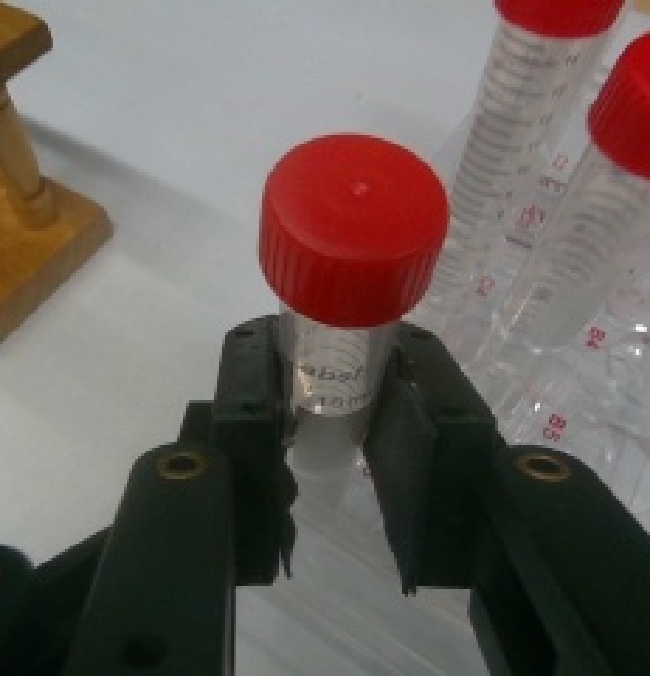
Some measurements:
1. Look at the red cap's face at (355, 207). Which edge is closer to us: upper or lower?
the lower edge
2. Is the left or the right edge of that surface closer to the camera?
the left edge
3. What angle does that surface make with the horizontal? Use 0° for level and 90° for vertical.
4 deg
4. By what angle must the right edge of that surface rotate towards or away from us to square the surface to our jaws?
turn it towards us by 3 deg
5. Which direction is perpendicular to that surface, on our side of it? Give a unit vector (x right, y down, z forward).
(0.14, -0.55, -0.82)
